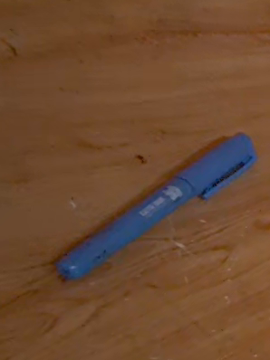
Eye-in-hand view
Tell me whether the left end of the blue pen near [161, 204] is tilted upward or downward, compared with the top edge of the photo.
downward
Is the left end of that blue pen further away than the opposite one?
no
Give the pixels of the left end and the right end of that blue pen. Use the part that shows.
[57, 274] and [253, 142]
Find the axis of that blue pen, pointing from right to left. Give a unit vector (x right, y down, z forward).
(-0.61, 0.51, -0.61)
